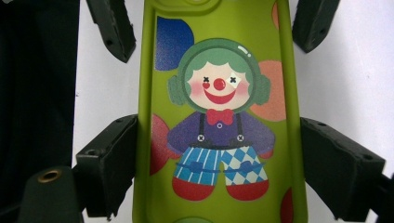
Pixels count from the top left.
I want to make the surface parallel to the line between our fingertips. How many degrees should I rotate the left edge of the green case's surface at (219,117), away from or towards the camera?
Turn it towards the camera by 2 deg
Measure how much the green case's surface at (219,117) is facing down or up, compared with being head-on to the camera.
Up by 8 deg
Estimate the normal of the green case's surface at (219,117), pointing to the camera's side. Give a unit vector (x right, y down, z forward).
x=-0.02, y=-0.16, z=-0.99
